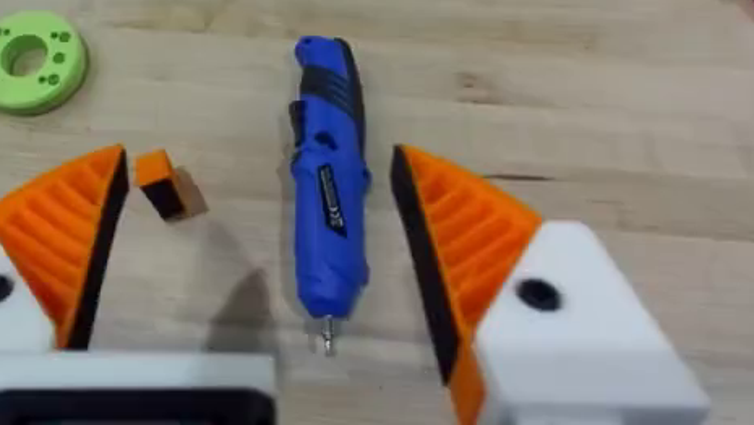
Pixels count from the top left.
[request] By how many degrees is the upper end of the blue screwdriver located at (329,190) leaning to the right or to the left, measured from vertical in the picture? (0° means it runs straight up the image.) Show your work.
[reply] Ends: upper (330,35); lower (328,354)
Result: 0 degrees
